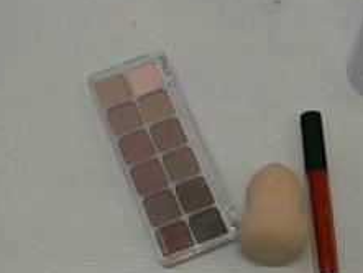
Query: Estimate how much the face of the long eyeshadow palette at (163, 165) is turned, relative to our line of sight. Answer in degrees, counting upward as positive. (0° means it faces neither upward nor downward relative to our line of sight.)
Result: 21
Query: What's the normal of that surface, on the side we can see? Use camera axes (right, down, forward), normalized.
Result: (-0.07, -0.40, -0.91)
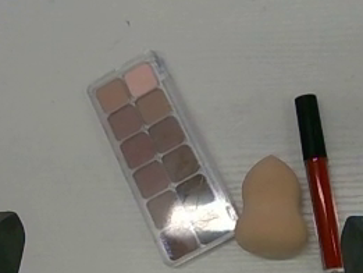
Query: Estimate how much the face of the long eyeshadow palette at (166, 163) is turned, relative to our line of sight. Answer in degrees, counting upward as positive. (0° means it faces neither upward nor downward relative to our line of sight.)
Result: 12
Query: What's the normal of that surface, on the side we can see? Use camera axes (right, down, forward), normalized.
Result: (-0.28, -0.25, -0.93)
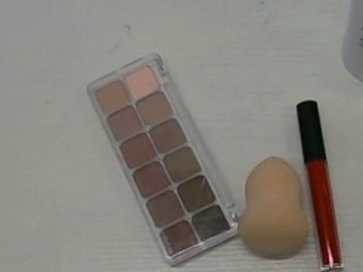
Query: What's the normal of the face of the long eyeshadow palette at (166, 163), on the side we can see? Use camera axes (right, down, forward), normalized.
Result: (-0.17, -0.38, -0.91)
